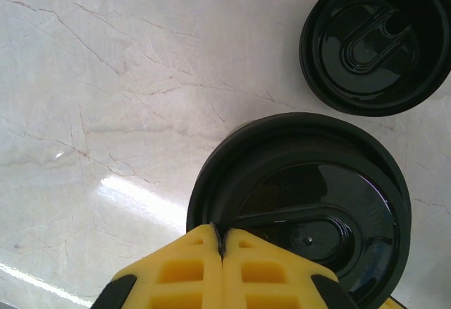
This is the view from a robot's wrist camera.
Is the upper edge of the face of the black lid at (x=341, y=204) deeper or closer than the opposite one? closer
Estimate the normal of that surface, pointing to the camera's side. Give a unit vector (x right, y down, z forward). [0.06, 0.26, -0.96]
